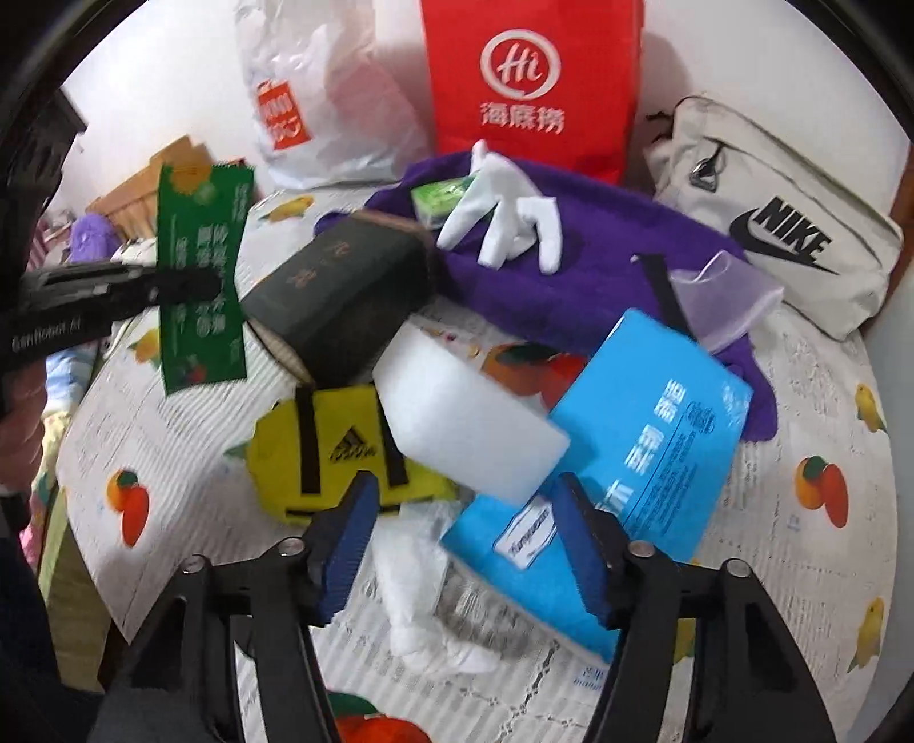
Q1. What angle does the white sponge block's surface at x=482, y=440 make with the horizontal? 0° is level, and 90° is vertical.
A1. 49 degrees.

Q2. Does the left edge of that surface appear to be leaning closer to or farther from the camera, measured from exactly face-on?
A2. Closer.

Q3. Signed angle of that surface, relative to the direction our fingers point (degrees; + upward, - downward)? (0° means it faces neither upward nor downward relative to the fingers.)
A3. -1

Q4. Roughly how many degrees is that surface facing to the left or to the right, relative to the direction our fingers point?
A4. 7 degrees right.

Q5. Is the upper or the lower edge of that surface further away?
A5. Lower.

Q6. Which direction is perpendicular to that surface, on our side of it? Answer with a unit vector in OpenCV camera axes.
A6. x=0.11, y=0.22, z=-0.97

